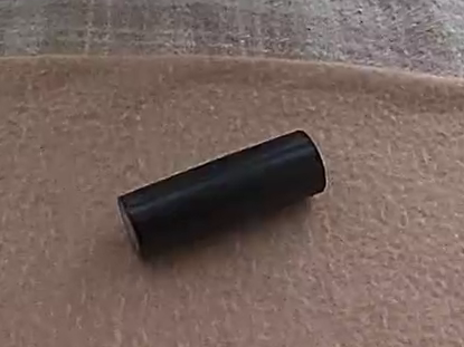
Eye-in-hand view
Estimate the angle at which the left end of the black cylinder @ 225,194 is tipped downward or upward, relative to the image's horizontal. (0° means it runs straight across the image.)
21 degrees downward
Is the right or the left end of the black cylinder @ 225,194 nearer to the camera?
the left end
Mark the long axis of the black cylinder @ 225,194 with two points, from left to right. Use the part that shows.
127,232 and 322,157
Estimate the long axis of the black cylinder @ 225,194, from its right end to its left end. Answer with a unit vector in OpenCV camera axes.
x=-0.90, y=0.35, z=-0.27
